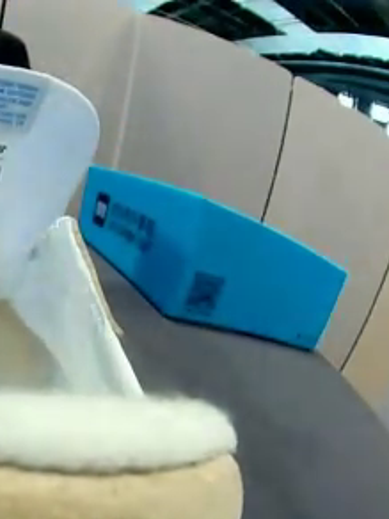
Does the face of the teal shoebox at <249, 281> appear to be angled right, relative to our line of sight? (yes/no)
Yes
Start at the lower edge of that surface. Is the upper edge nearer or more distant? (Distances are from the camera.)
Nearer
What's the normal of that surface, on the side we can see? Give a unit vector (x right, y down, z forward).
x=0.52, y=0.32, z=-0.79
